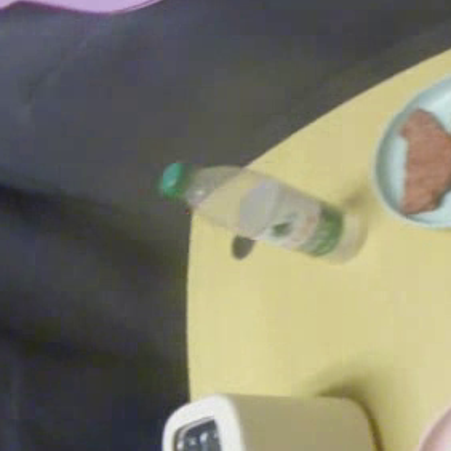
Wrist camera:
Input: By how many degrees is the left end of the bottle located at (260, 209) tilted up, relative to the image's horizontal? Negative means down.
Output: 20
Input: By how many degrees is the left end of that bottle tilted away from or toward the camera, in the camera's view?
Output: Toward by 28 degrees.
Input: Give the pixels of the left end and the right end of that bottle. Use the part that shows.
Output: (162, 176) and (359, 246)
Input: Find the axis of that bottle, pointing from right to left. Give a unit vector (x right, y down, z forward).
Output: (-0.85, -0.33, -0.40)
